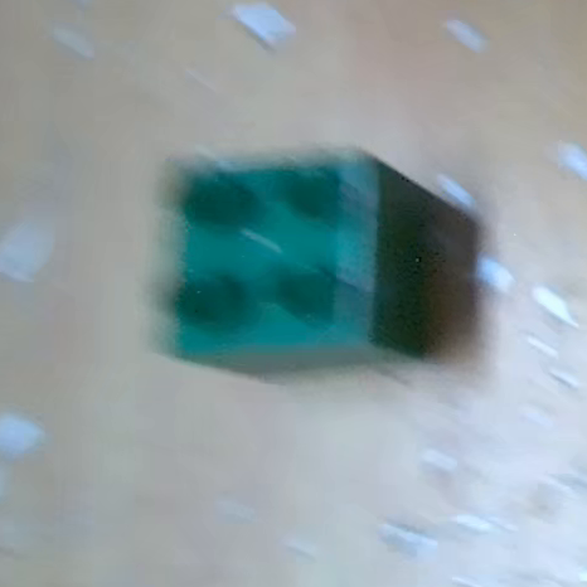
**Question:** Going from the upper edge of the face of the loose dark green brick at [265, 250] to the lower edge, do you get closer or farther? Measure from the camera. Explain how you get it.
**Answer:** Normal (right, down, forward): [-0.64, -0.17, -0.75]
Result: closer

